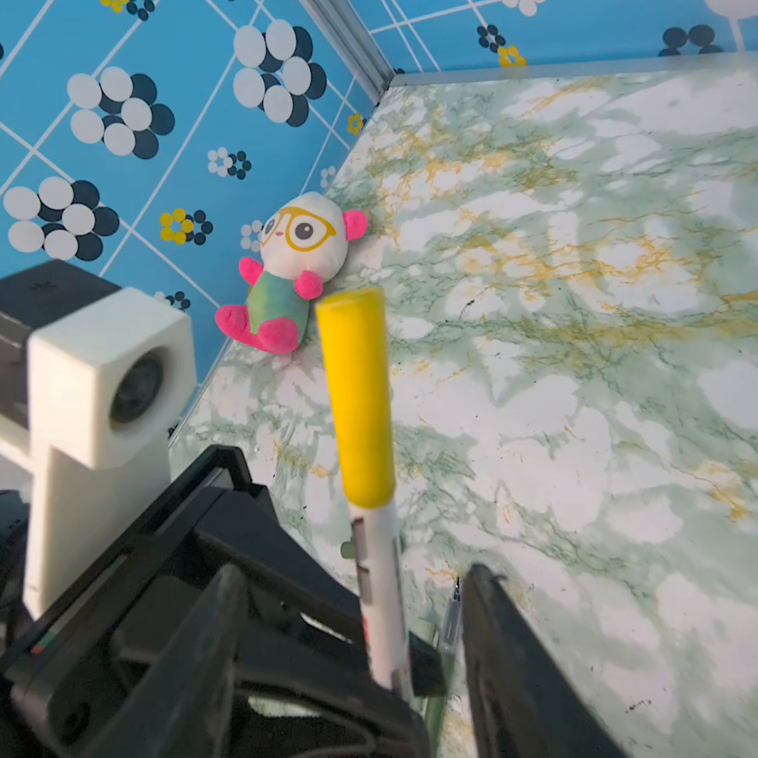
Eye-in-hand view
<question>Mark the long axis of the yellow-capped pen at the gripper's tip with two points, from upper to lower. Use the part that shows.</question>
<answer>350,290 and 393,702</answer>
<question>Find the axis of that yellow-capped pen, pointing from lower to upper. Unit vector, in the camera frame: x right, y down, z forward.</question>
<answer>x=-0.07, y=-0.86, z=-0.50</answer>
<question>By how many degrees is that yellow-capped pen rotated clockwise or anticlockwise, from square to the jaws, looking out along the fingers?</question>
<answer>Anticlockwise by 6°</answer>
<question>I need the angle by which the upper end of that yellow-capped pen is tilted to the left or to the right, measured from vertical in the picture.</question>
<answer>Left by 6°</answer>
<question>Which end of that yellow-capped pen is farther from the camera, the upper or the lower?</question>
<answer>Lower</answer>
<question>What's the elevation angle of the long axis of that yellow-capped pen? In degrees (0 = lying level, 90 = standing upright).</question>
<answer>47°</answer>
